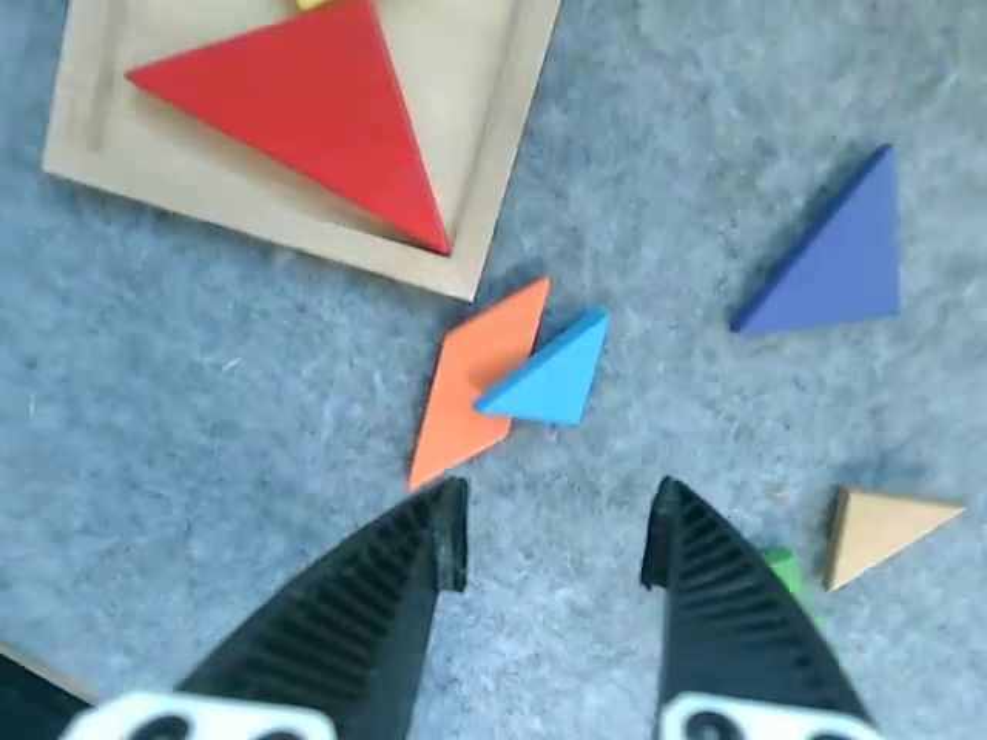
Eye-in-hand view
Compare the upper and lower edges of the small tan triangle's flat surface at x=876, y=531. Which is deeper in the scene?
lower
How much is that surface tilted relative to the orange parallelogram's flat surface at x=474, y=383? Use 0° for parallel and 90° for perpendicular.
8°
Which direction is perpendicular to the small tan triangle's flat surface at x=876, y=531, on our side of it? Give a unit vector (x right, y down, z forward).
[-0.15, 0.20, -0.97]
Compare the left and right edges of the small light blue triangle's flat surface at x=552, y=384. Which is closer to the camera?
left
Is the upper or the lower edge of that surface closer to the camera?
upper
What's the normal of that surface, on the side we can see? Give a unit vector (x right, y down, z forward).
[0.51, 0.23, -0.83]
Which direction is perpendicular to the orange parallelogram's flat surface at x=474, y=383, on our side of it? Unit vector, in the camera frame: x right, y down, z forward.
[-0.02, 0.18, -0.98]
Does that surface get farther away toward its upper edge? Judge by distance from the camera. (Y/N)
N
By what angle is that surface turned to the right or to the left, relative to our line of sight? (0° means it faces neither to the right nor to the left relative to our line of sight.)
left by 3°
